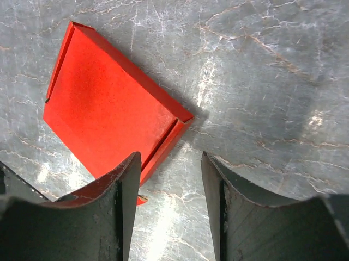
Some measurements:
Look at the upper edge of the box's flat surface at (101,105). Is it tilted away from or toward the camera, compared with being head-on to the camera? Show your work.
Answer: Normal (right, down, forward): x=-0.44, y=0.19, z=-0.88
Result: toward the camera
